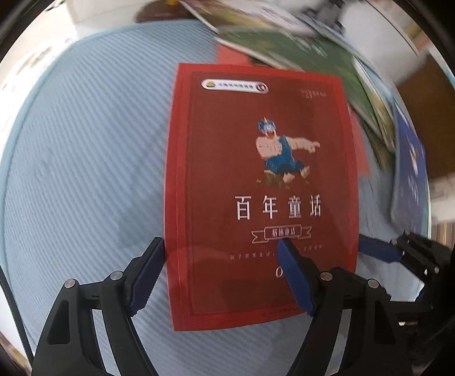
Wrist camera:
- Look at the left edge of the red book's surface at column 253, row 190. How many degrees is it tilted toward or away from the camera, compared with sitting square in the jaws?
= Toward the camera by 2°.
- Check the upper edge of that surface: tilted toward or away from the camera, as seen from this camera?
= Away from the camera.
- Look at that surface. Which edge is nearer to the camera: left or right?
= The left edge.
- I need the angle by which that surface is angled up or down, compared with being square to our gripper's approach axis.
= Up by 23°.
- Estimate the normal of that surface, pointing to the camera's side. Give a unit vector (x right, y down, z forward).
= (0.09, -0.16, -0.98)
